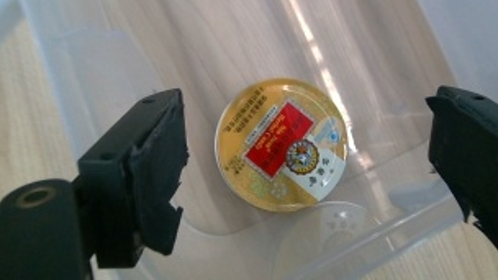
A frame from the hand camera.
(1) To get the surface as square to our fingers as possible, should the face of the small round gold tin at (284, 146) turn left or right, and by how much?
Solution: turn it 12° left
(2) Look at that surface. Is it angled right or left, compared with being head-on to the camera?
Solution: right
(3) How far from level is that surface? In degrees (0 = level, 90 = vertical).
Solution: 1°
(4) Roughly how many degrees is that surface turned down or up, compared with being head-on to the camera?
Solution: 1° up
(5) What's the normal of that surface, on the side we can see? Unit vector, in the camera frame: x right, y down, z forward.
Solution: (0.10, -0.04, -0.99)
